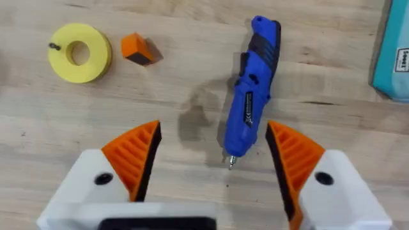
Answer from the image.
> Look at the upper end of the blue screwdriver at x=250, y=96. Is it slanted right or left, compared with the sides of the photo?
Right.
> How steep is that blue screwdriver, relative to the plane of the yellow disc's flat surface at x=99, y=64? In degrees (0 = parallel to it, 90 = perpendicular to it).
4°.
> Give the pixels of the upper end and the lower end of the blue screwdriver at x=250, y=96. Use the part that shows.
x=273, y=18 and x=230, y=169
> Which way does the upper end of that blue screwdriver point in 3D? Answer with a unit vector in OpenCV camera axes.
x=0.27, y=-0.96, z=-0.04
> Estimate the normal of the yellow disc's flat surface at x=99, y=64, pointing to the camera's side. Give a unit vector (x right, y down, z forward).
x=-0.01, y=0.10, z=-0.99
